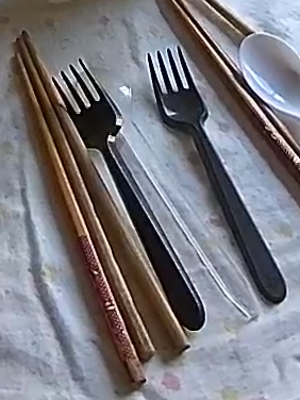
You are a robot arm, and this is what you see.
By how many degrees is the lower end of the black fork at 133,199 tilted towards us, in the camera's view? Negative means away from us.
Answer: 32
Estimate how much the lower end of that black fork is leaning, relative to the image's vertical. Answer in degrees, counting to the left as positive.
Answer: -26
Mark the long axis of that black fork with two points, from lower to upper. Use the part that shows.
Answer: 197,329 and 70,66
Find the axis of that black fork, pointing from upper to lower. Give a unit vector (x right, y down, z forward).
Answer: (0.38, 0.78, -0.50)
